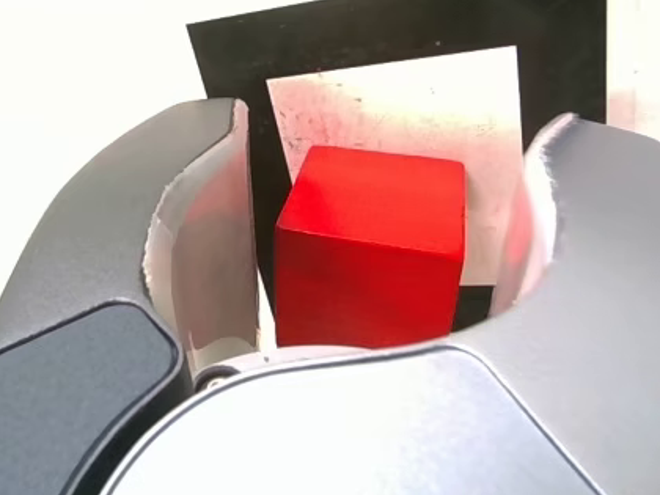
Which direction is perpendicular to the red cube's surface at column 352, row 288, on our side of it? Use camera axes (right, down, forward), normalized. [-0.18, 0.56, -0.81]
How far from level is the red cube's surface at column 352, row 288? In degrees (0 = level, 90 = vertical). 3 deg.
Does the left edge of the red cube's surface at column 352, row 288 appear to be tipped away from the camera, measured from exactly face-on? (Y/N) Y
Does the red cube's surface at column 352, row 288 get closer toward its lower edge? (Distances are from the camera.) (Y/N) N
